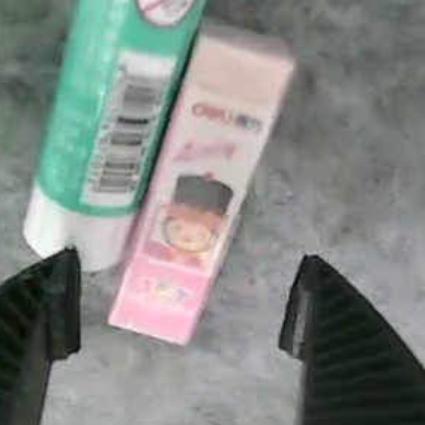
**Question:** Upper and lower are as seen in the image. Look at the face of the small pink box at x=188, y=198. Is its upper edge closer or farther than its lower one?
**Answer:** closer

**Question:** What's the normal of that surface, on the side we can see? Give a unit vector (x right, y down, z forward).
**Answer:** [0.06, 0.55, -0.84]

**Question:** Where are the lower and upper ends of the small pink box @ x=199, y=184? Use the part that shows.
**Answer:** x=148, y=337 and x=251, y=31

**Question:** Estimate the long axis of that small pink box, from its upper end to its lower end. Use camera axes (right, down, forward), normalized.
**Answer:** [-0.29, 0.81, 0.51]

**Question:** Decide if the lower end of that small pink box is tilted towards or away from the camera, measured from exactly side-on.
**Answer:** away

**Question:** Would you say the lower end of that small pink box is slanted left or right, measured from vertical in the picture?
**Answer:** left

